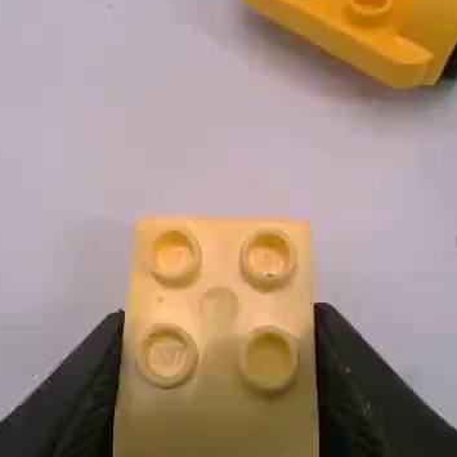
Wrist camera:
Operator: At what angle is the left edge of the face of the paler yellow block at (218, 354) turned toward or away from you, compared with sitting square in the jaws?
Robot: 2 degrees away.
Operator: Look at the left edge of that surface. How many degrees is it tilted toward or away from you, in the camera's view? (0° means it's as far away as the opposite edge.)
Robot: 2 degrees away.
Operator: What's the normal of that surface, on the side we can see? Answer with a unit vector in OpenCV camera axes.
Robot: (-0.02, -0.24, -0.97)
